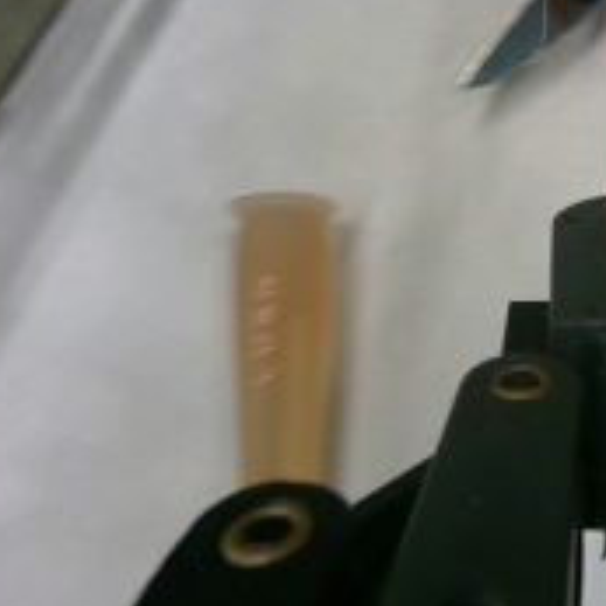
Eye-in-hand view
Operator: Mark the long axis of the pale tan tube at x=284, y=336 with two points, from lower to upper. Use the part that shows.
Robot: x=286, y=486 and x=281, y=194
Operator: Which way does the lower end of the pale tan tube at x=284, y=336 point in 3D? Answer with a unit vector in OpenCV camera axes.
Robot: [0.04, 1.00, -0.03]
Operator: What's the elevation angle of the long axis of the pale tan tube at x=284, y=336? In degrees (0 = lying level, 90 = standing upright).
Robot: 11 degrees
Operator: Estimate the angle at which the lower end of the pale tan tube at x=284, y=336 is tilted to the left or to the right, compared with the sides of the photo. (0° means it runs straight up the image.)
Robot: 1 degree right
